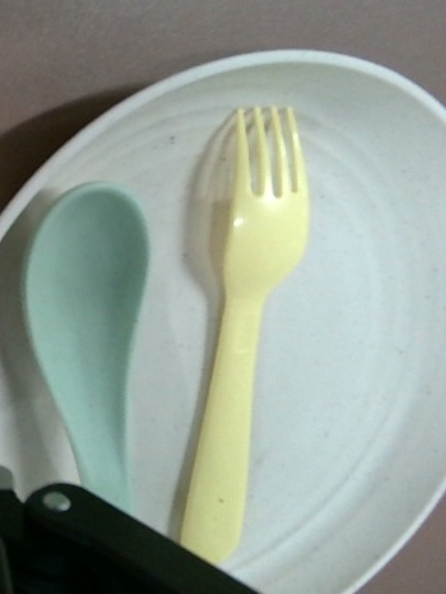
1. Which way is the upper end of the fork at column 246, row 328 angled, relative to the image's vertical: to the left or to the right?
To the right.
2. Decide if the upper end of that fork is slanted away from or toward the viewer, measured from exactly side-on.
Toward the viewer.
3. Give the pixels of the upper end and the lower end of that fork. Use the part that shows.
column 287, row 108 and column 201, row 557
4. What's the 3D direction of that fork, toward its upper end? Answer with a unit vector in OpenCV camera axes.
[0.17, -0.94, -0.30]
